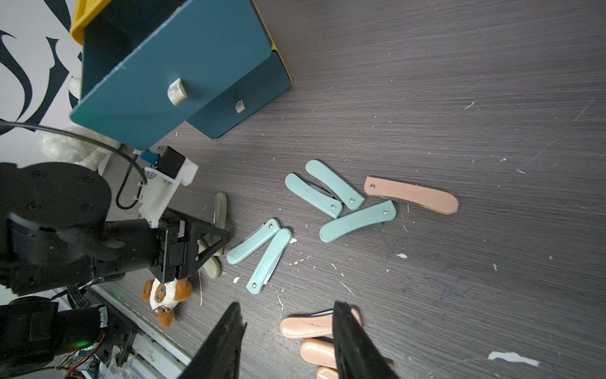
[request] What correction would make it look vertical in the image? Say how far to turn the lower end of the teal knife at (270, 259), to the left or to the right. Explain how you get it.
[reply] Ends: lower (251, 293); upper (287, 228)
Result: turn it right by 29°
